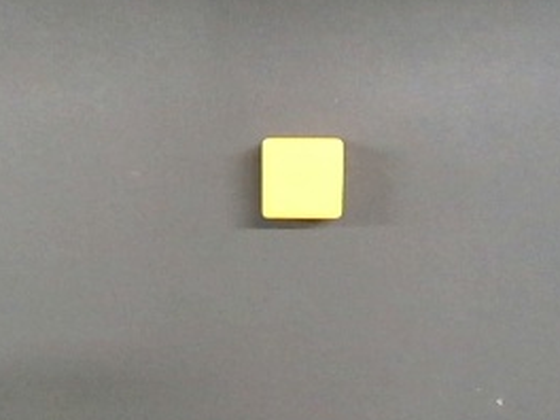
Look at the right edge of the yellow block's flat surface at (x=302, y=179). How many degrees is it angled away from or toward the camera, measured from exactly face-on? 4 degrees away.
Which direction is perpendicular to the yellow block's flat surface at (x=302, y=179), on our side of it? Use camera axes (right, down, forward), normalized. x=0.04, y=0.03, z=-1.00
